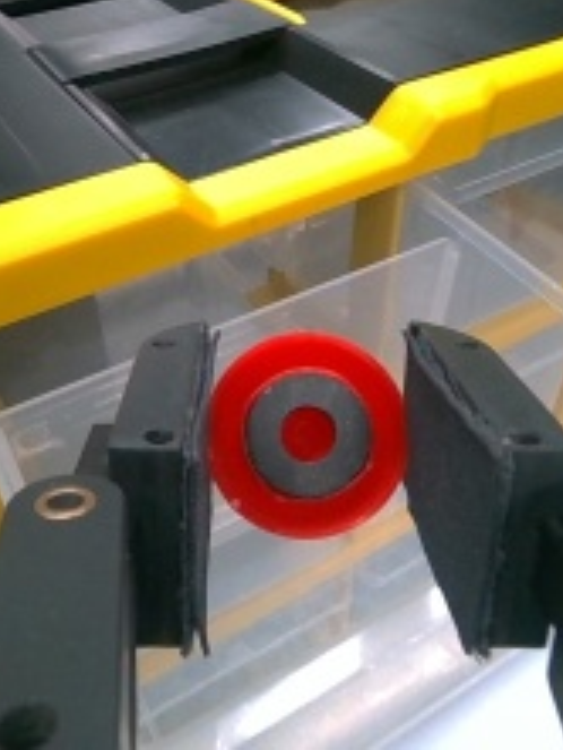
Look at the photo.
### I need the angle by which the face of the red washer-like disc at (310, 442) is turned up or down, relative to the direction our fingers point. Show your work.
Normal (right, down, forward): [0.09, -0.12, -0.99]
Fingers: [-0.06, -0.34, 0.94]
Result: Up by 27°.

